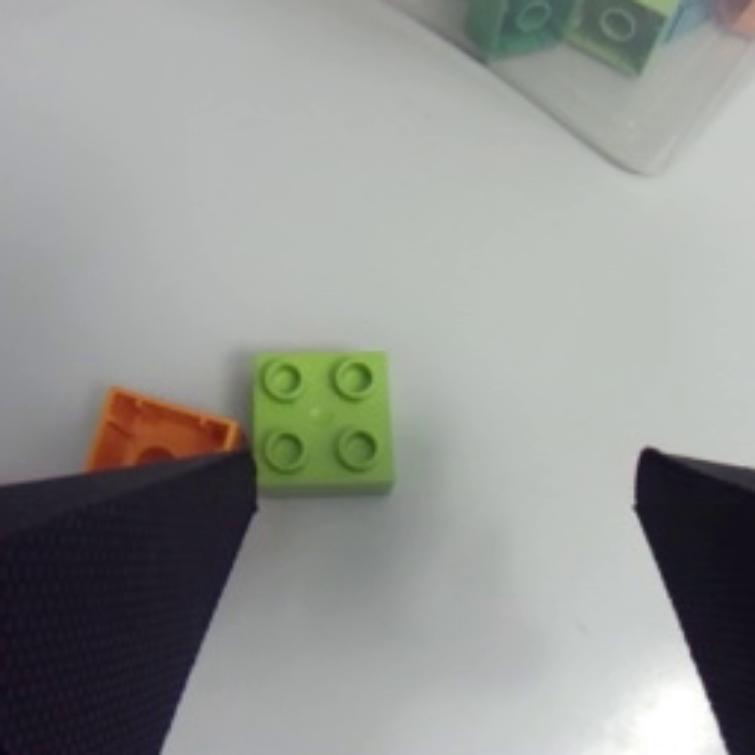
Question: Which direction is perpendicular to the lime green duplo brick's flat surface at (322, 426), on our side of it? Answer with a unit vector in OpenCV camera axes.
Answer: x=0.06, y=-0.29, z=-0.96

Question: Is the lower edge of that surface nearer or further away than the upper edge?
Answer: nearer

